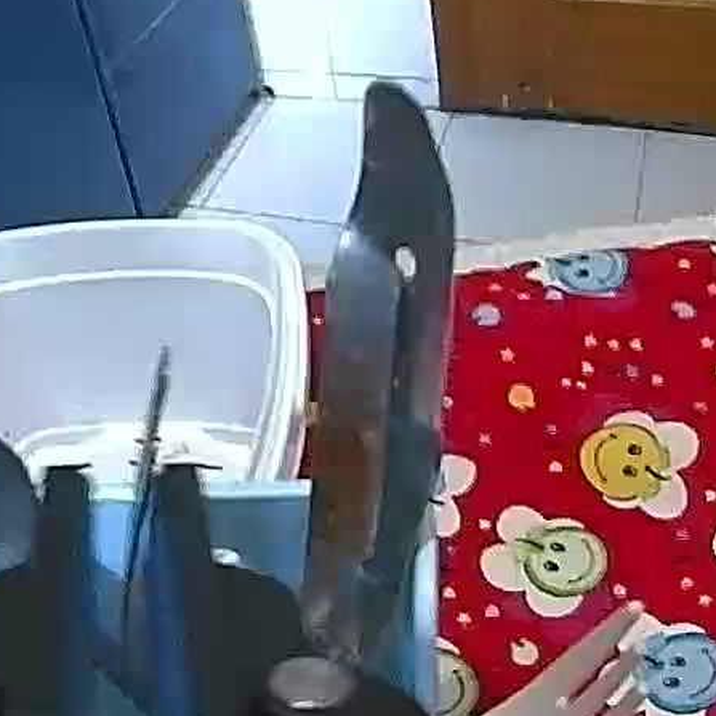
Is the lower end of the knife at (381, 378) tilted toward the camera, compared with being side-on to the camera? no
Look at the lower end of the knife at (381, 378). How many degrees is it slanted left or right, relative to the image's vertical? 5° left
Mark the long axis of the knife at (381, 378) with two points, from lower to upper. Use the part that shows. (345, 673) and (399, 81)
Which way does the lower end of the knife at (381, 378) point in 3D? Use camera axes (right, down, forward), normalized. x=-0.06, y=0.89, z=0.44
